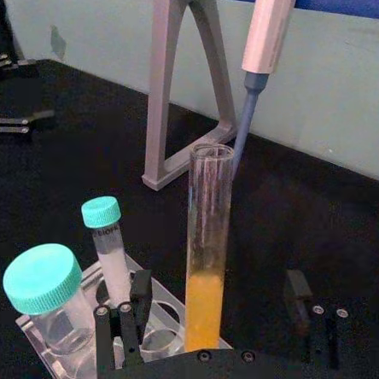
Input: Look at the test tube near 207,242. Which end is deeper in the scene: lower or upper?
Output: Lower.
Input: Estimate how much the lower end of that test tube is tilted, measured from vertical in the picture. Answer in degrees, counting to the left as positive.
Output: 3
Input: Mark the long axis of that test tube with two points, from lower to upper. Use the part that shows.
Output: 202,352 and 212,144
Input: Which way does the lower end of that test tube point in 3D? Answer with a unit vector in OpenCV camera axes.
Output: x=-0.01, y=0.88, z=0.48
